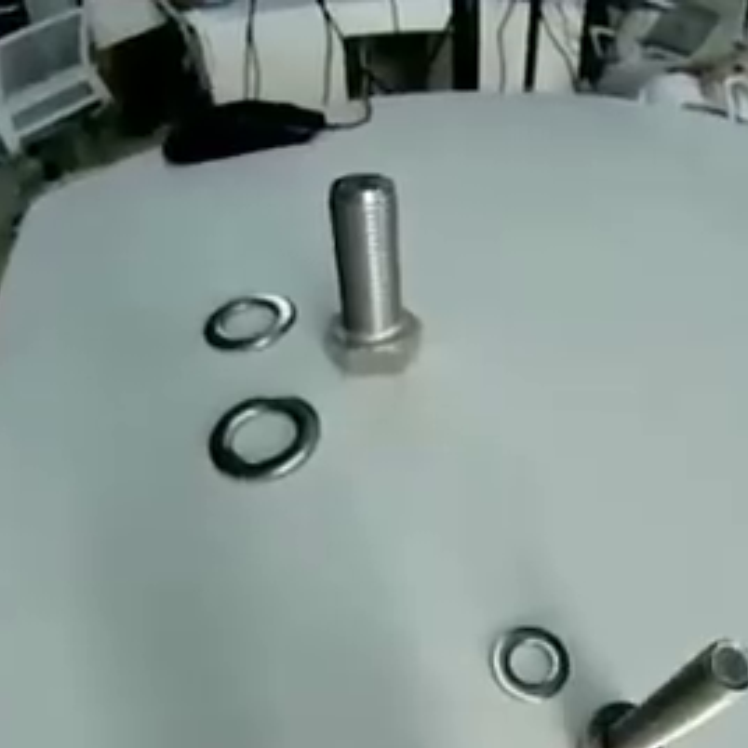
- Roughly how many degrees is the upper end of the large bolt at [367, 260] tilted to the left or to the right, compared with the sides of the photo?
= 7° to the left
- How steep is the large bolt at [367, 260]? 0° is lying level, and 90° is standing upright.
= 89°
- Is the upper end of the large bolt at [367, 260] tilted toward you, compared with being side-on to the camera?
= yes
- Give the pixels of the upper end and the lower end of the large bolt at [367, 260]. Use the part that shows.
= [357, 175] and [376, 345]
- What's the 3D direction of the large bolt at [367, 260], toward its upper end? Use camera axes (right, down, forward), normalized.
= [-0.08, -0.74, -0.67]
